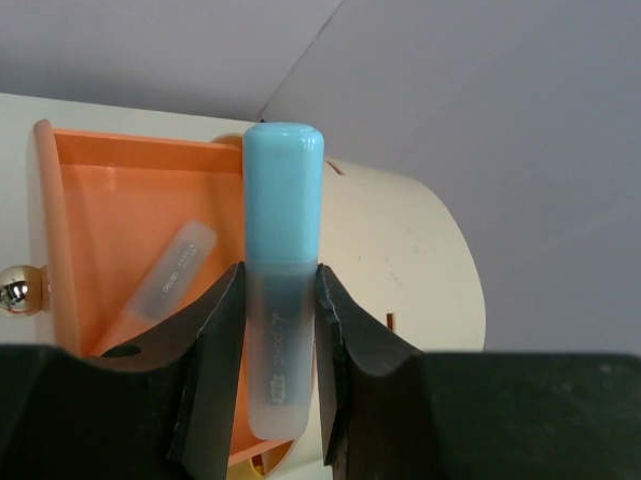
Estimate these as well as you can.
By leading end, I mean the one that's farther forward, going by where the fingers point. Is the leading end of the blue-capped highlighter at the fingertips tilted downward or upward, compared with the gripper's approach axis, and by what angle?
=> 60 degrees up
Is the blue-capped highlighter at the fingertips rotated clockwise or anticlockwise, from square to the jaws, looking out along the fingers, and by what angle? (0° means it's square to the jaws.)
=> 1 degree clockwise
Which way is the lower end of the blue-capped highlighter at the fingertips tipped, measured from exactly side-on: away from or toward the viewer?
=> Away
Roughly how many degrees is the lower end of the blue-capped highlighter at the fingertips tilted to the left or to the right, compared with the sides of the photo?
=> 0 degrees
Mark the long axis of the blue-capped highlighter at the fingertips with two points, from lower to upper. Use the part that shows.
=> <280, 439> and <281, 123>
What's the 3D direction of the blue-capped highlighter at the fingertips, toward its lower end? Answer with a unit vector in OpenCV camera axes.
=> (-0.04, 0.92, 0.38)
